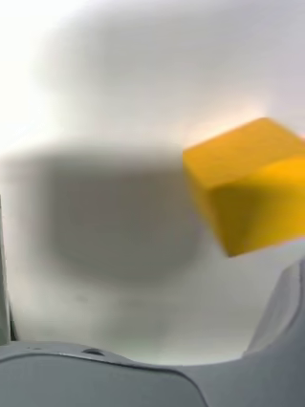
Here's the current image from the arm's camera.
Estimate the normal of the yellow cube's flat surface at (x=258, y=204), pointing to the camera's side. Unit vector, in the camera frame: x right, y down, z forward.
x=0.17, y=0.47, z=-0.87

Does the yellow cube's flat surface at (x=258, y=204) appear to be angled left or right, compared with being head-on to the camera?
right

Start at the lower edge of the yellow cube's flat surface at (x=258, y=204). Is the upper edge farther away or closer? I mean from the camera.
closer

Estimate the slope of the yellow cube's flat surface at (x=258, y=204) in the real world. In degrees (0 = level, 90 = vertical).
4°

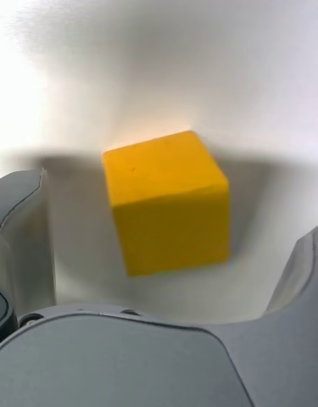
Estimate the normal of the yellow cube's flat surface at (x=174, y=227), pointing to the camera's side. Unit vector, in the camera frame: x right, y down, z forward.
x=0.24, y=0.52, z=-0.82

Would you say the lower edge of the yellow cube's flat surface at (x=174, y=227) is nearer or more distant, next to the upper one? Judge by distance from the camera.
more distant

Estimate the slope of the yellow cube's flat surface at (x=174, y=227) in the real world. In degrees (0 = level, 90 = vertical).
6°

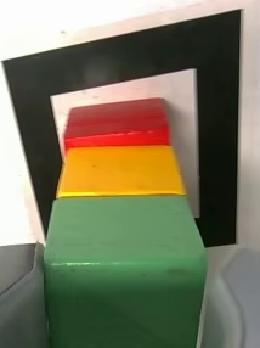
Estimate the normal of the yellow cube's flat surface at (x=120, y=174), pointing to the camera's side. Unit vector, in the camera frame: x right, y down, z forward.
x=-0.01, y=-0.94, z=-0.35

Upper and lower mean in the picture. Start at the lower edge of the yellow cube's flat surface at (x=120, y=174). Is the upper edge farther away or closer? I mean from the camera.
farther away

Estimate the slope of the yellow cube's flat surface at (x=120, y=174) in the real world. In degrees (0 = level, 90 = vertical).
87°

